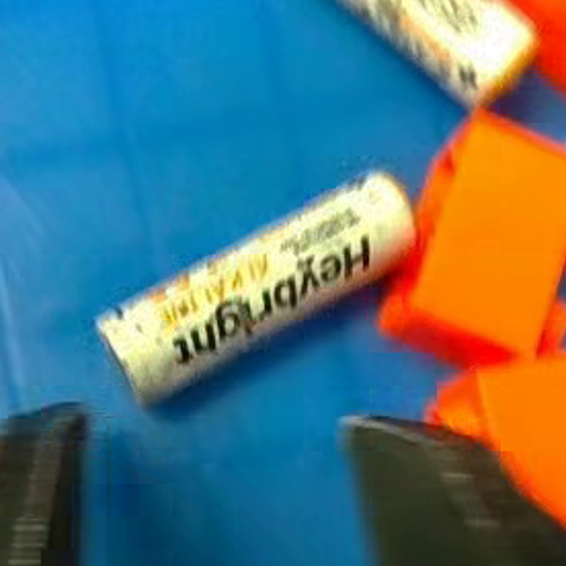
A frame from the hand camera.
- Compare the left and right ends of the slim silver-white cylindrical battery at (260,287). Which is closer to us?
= Left
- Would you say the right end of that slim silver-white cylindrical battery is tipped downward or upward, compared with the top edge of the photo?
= Up
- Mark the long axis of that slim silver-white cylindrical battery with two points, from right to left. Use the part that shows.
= (410,203) and (119,365)
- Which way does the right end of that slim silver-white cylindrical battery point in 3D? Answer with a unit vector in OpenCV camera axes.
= [0.83, -0.46, 0.33]
